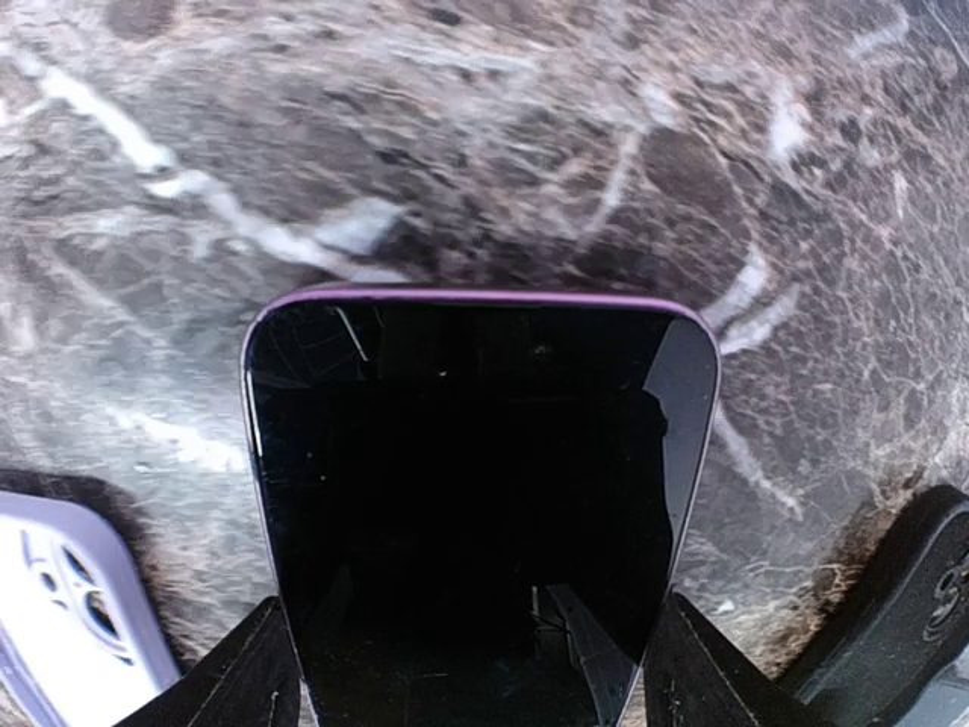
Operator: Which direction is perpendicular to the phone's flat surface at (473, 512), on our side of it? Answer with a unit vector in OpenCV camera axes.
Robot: (0.08, 0.25, -0.97)
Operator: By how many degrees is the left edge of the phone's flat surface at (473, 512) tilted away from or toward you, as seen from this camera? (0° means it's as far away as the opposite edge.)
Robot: Toward by 4 deg
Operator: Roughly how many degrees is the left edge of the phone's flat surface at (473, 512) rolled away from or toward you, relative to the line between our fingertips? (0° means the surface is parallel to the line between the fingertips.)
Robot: Toward by 3 deg
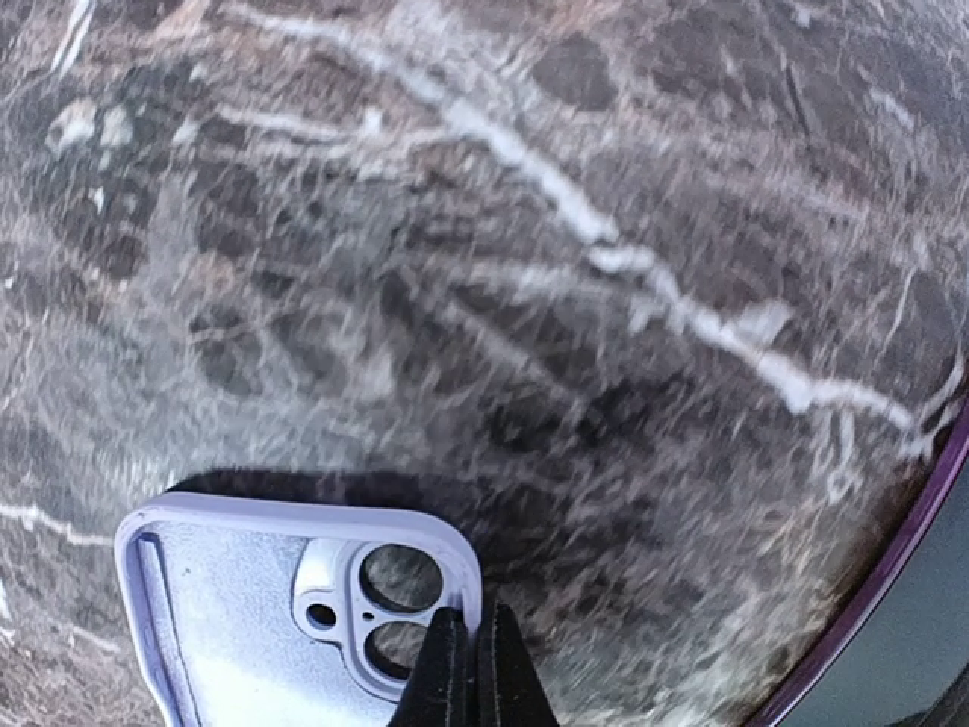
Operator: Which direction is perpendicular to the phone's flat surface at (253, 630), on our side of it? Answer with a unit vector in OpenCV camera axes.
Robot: (0.02, 0.09, -1.00)
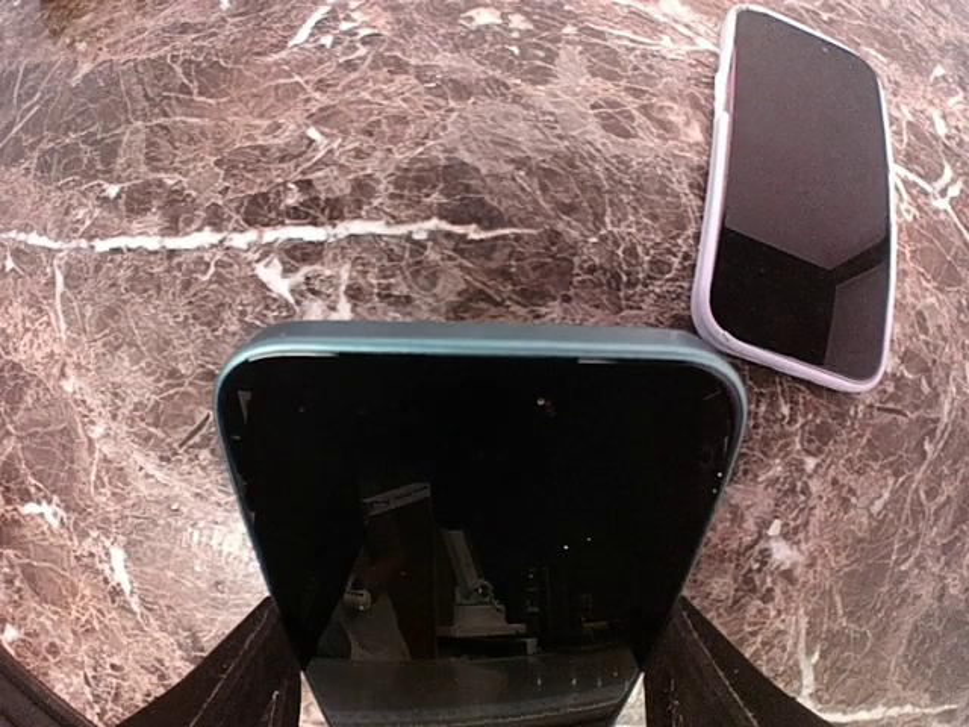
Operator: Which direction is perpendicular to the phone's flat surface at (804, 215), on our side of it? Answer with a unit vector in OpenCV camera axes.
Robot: (-0.04, -0.14, -0.99)
